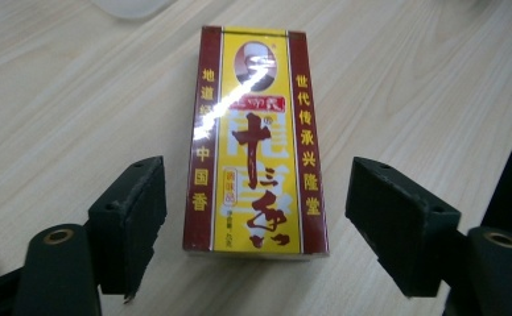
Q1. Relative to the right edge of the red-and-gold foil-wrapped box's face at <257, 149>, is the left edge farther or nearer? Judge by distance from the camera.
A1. Nearer

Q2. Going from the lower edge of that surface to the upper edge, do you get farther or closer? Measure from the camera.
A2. Farther

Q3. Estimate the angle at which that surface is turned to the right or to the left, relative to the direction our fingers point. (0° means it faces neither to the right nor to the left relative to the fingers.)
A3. 4 degrees to the right

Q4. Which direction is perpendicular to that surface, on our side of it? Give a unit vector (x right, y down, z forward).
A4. x=0.13, y=-0.38, z=-0.91

